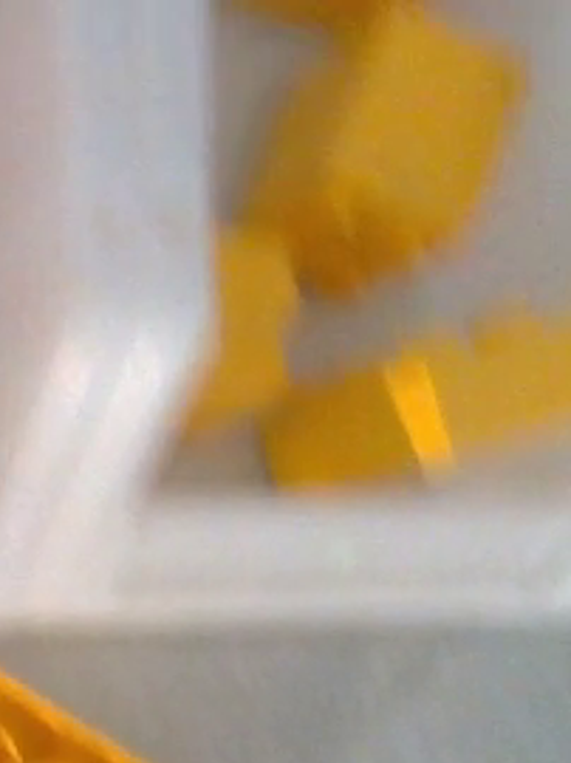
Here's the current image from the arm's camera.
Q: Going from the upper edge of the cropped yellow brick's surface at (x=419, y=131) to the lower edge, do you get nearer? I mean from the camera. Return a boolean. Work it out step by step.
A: Normal (right, down, forward): x=0.55, y=-0.24, z=-0.80
Result: true
